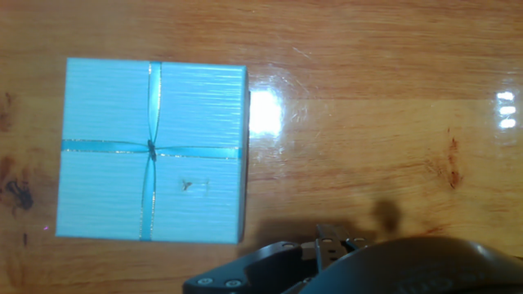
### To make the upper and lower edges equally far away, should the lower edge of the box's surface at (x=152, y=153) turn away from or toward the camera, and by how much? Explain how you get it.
Normal (right, down, forward): (-0.01, -0.04, -1.00)
Result: turn it away from the camera by 1 degree

